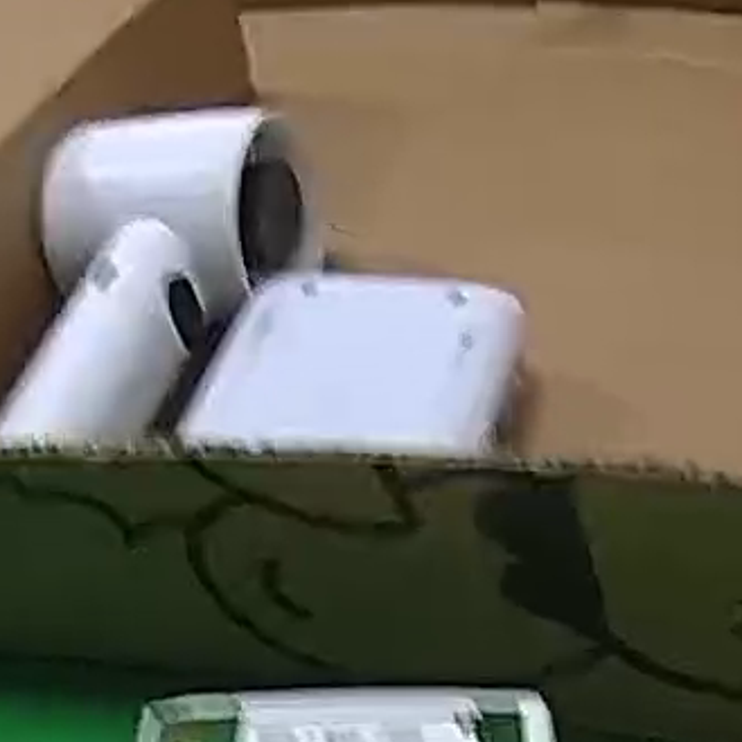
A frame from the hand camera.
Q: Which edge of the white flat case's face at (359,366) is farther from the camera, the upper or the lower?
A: upper
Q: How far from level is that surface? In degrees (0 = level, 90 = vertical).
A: 18°
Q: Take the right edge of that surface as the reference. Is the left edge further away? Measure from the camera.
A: yes
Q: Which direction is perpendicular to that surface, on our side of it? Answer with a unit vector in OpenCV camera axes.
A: [-0.10, -0.74, -0.66]
